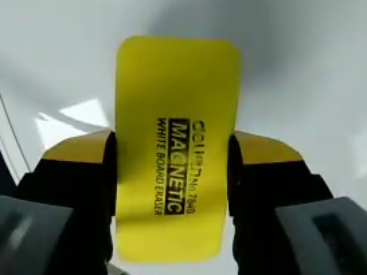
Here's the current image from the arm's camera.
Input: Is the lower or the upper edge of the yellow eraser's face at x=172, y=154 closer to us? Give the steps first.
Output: Normal (right, down, forward): (0.10, 0.28, -0.96)
Result: upper
